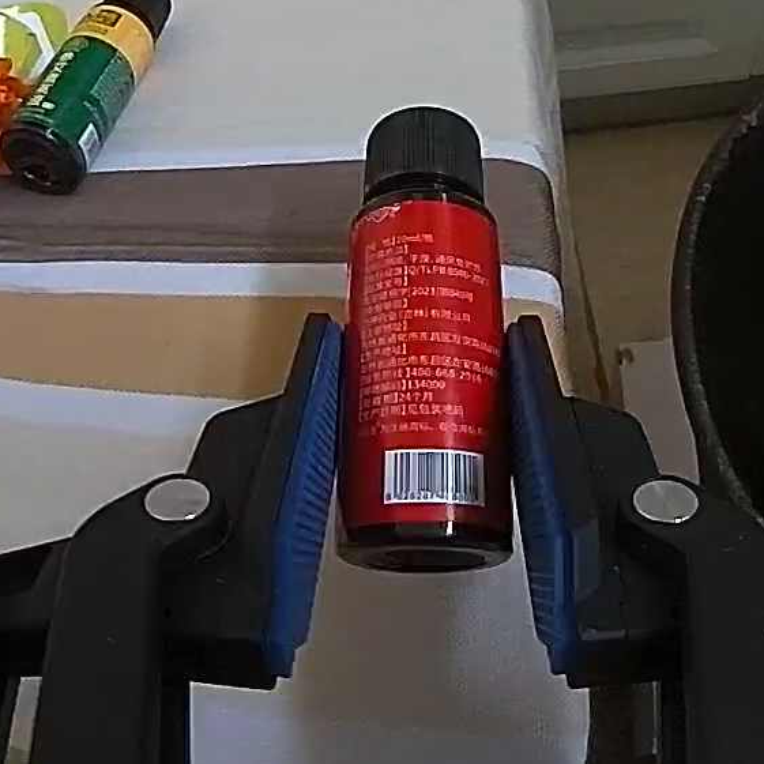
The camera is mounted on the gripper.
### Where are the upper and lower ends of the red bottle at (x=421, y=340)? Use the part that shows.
(x=414, y=106) and (x=429, y=572)

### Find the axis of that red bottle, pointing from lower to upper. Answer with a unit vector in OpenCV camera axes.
x=0.00, y=-0.92, z=0.39

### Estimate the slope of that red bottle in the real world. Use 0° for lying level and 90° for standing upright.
6°.

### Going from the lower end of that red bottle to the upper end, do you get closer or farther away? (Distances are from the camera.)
Farther away.

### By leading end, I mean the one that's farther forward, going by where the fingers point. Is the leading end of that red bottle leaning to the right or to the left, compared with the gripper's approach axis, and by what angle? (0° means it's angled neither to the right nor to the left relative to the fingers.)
2° left.

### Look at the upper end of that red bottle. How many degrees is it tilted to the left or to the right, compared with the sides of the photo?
2° left.

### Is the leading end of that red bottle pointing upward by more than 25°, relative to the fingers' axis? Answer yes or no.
Yes.

